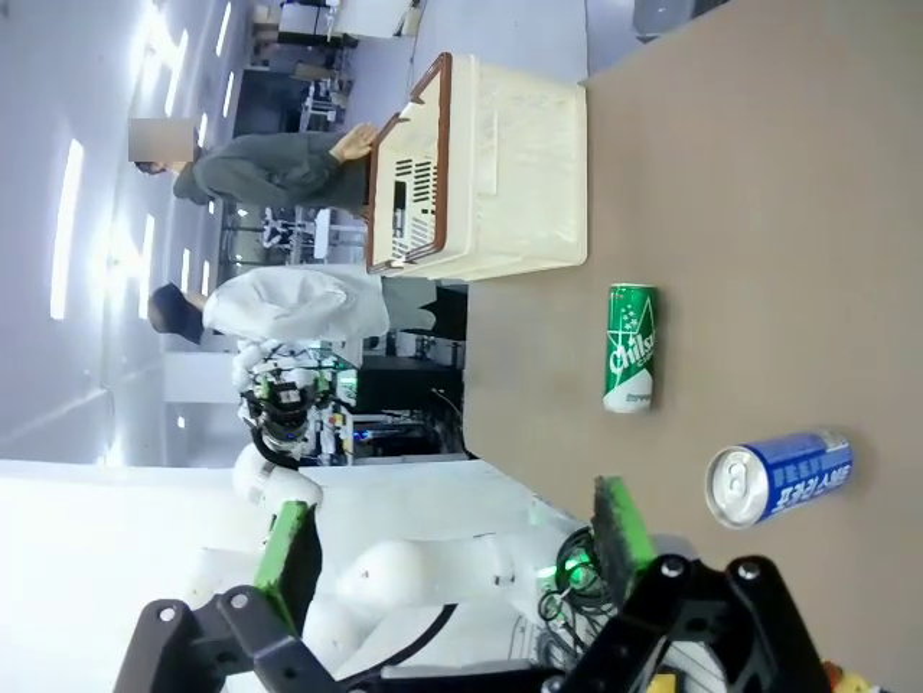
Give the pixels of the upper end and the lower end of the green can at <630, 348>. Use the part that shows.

<633, 284> and <626, 413>

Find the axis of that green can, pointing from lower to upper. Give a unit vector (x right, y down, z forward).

[0.04, -1.00, -0.03]

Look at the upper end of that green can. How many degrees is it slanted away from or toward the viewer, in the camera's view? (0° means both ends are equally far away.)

toward the viewer by 1°

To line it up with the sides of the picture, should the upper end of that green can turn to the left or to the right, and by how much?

turn it to the left by 3°

